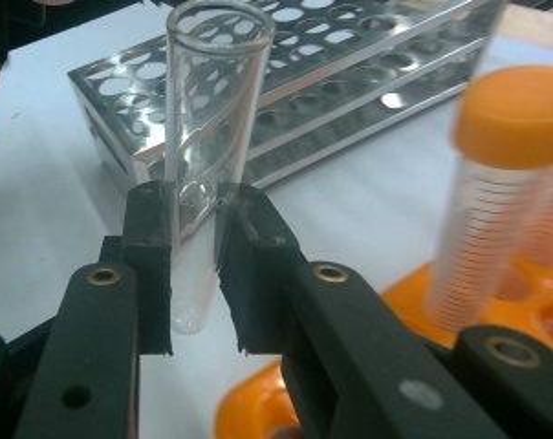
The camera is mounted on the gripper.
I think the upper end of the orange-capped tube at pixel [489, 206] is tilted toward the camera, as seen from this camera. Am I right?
Yep.
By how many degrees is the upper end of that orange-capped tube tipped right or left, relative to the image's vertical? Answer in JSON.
{"direction": "right", "degrees": 17}
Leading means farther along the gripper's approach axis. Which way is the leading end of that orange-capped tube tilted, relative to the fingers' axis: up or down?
Down.
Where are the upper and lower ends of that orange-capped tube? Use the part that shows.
[533, 66] and [451, 331]
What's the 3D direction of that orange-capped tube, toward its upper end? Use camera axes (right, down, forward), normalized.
x=-0.16, y=-0.64, z=-0.75
